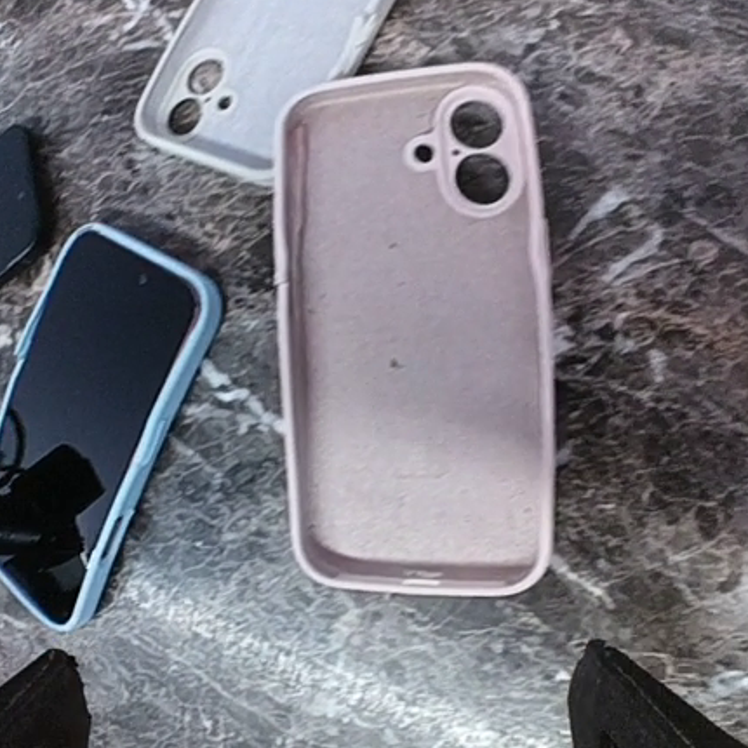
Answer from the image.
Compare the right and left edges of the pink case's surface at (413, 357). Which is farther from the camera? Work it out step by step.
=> Normal (right, down, forward): x=-0.23, y=0.02, z=-0.97
Result: Left.
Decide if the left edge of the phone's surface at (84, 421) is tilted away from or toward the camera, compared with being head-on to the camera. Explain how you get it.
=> Normal (right, down, forward): x=-0.29, y=-0.06, z=-0.96
Result: Away.
